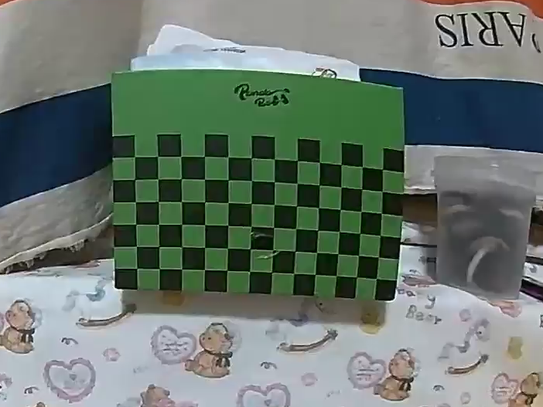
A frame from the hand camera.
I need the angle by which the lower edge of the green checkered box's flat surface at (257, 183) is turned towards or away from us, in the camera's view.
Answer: 0°
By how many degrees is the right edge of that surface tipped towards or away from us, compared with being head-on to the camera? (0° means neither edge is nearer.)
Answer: 6° away from us
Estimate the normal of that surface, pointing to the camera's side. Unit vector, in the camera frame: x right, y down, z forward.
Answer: [0.14, 0.04, -0.99]
